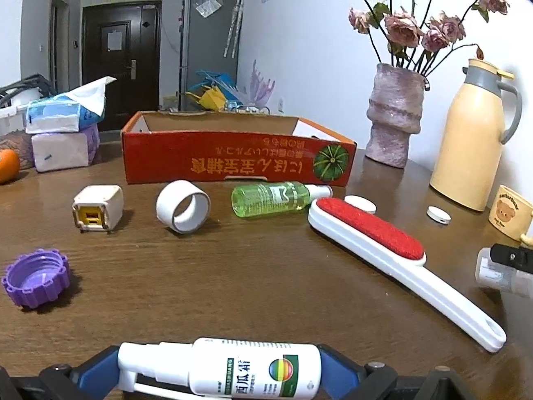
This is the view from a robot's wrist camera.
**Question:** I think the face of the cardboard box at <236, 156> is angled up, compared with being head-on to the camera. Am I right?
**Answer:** no

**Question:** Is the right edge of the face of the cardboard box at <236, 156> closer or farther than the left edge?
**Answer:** farther

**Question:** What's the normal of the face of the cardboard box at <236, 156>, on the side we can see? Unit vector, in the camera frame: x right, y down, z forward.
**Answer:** (0.27, 0.45, -0.85)

